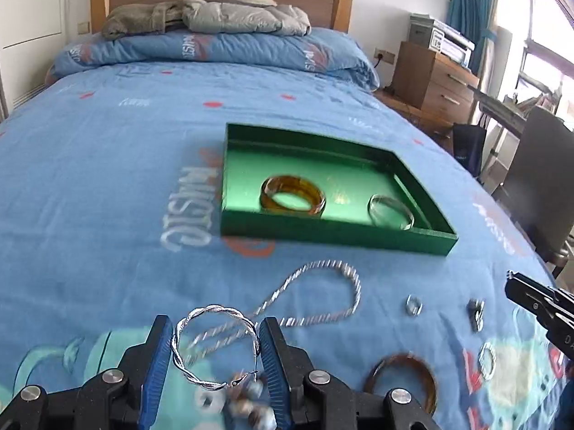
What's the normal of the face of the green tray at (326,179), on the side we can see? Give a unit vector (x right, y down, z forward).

(0.23, -0.76, -0.61)

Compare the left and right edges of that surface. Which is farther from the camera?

right

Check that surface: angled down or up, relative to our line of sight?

up

